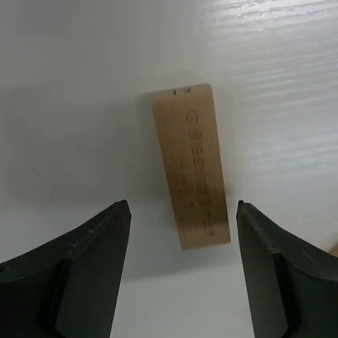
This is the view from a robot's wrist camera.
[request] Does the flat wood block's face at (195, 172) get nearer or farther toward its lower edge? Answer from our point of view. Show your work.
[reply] Normal (right, down, forward): x=-0.01, y=0.41, z=-0.91
Result: Farther.
